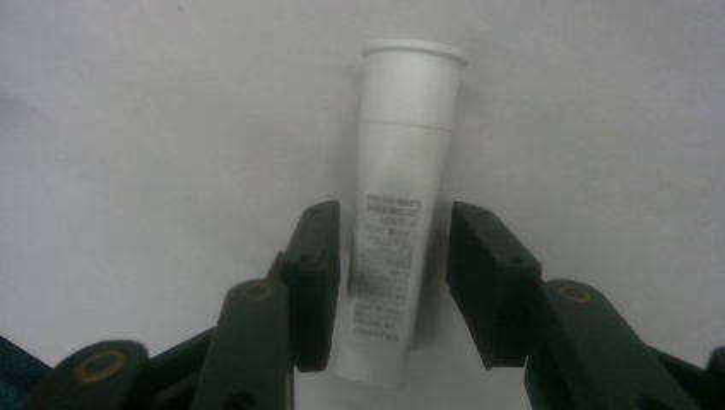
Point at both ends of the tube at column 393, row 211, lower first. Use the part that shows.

column 373, row 384 and column 412, row 39

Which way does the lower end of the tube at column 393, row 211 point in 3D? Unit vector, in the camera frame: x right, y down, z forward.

[-0.09, 0.97, 0.20]

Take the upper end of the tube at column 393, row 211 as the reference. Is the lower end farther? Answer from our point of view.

Yep

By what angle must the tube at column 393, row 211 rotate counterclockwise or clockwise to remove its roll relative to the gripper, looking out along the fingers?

Turn it counterclockwise by 5 degrees

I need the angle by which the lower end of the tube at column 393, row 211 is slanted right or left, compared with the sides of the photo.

Left by 6 degrees

